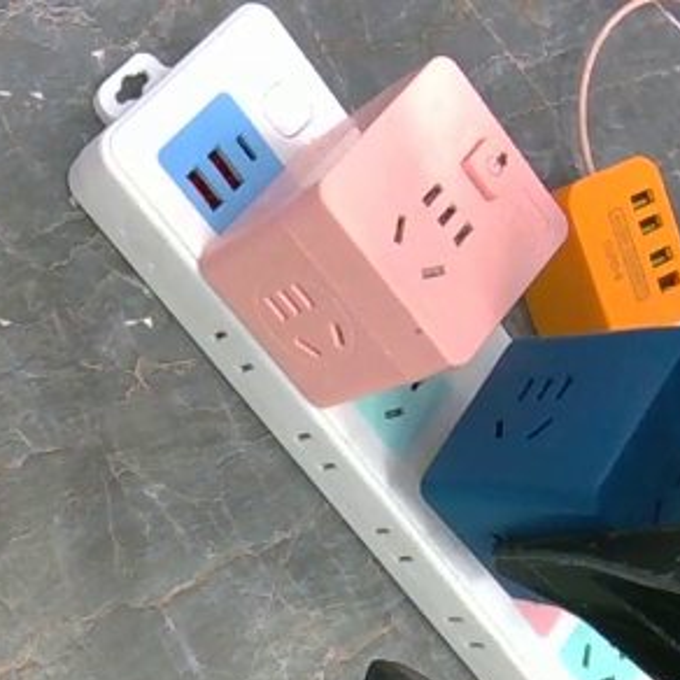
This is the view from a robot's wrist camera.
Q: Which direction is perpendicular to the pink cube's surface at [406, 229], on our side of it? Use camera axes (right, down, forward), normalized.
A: [0.59, -0.20, -0.78]
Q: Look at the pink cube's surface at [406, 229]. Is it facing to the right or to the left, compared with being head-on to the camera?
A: to the right
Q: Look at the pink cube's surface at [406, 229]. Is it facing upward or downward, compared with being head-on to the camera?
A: upward
